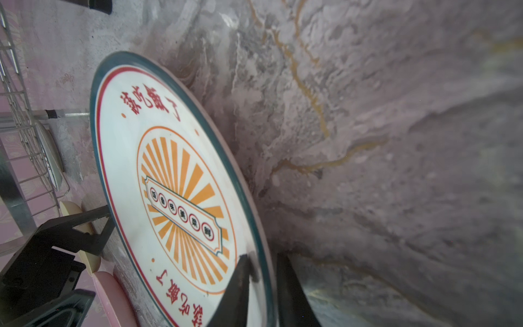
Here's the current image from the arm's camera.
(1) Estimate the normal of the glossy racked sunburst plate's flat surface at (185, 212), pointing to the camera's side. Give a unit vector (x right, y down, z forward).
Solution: [-0.56, 0.26, -0.78]
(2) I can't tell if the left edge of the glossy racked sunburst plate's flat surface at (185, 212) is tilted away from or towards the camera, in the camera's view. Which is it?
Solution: away
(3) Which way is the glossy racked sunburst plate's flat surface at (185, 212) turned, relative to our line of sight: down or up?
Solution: down
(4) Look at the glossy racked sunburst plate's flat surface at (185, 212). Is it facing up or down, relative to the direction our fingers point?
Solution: up
